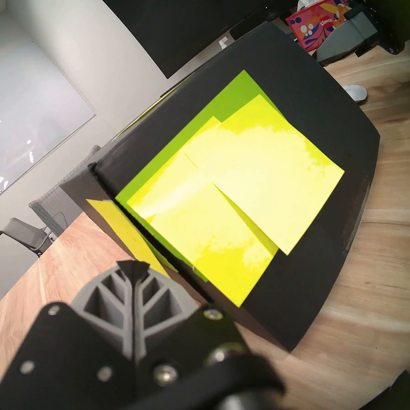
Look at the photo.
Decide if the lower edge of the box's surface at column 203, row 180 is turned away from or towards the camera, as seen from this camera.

Towards the camera

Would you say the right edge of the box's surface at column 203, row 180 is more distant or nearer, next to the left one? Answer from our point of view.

More distant

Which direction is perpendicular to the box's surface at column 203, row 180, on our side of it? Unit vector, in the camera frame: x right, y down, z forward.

[0.40, -0.22, -0.89]

